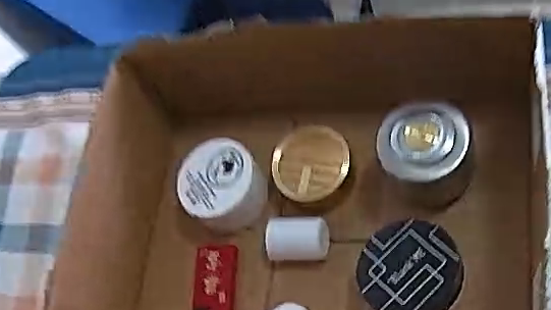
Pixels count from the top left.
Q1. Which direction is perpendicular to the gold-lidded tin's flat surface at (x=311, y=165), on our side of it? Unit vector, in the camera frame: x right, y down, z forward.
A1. [-0.31, -0.44, -0.84]

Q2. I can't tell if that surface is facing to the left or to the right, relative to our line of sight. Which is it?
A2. To the left

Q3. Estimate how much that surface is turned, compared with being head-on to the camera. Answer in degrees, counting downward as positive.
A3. -26

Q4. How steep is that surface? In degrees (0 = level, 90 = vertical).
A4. 3°

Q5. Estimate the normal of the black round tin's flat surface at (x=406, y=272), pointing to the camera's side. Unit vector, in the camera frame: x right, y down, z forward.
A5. [-0.39, -0.53, -0.75]

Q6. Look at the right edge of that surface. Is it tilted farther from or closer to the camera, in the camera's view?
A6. Closer to the camera

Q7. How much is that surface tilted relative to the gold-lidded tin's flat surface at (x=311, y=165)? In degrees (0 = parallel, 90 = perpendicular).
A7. 8°

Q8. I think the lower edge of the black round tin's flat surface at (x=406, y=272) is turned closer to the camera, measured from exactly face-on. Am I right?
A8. Yes

